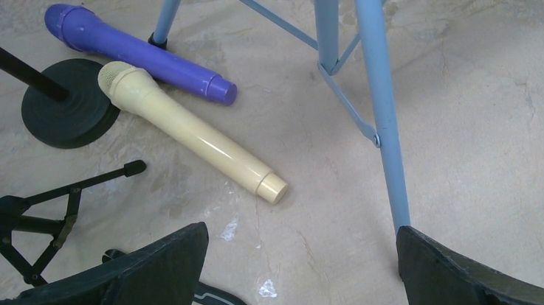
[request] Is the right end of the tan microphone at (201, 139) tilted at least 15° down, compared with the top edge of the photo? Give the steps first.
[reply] Ends: right (282, 196); left (101, 68)
Result: Yes
